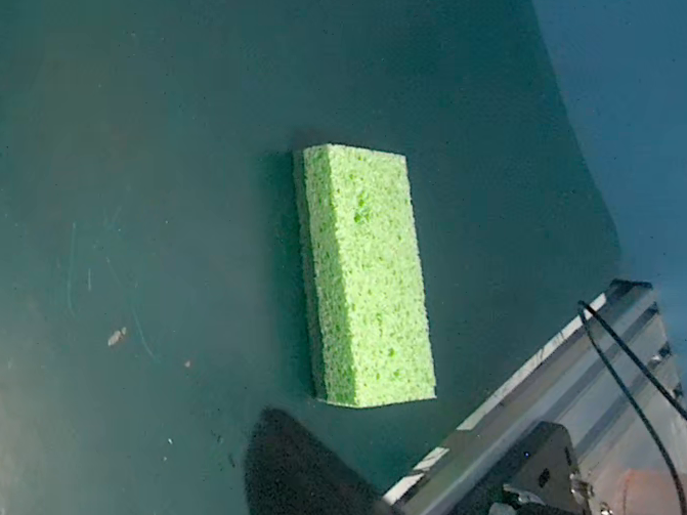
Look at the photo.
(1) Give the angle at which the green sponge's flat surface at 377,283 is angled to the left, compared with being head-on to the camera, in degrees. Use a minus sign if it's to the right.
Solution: -61
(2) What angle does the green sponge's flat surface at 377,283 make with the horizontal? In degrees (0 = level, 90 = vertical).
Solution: 0 degrees
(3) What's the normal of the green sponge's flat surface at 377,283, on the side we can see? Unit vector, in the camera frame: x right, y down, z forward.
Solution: [0.86, -0.01, -0.51]
